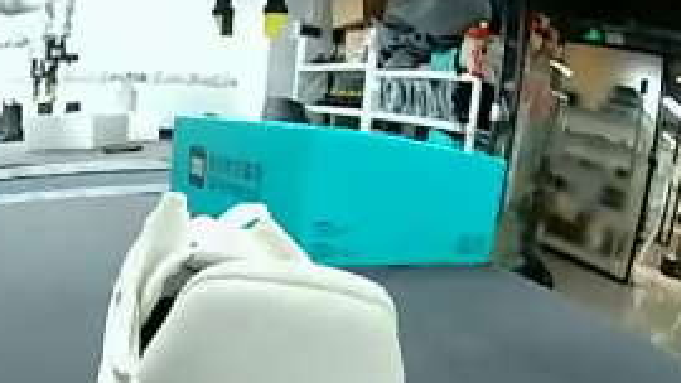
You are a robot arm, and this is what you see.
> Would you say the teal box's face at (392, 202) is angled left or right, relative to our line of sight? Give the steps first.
Normal (right, down, forward): (0.59, 0.19, -0.79)
Result: Right.
